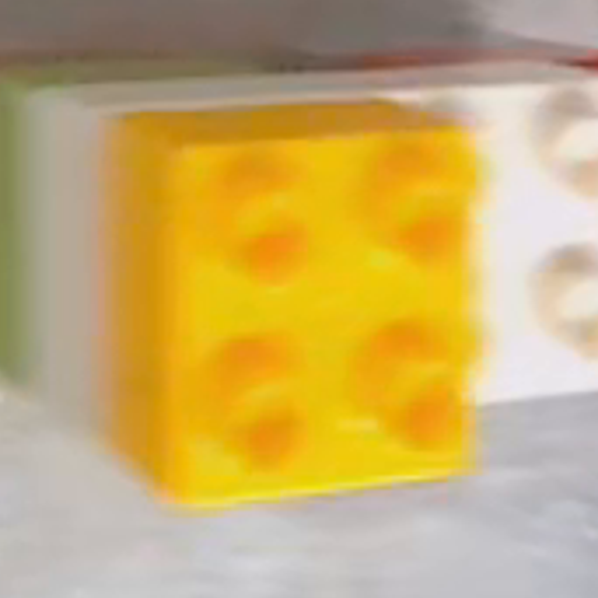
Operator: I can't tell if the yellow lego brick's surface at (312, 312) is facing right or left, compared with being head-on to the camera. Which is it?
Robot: Right.
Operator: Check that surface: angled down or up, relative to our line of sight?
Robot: Down.
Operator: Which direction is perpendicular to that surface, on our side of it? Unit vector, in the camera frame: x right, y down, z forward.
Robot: x=0.42, y=0.31, z=-0.85
